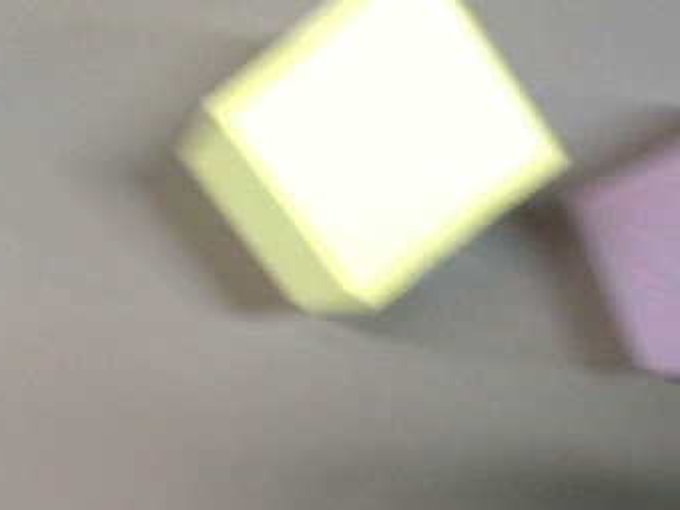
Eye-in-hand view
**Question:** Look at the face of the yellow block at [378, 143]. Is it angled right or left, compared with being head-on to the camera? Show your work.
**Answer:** Normal (right, down, forward): (0.27, -0.12, -0.95)
Result: Right.

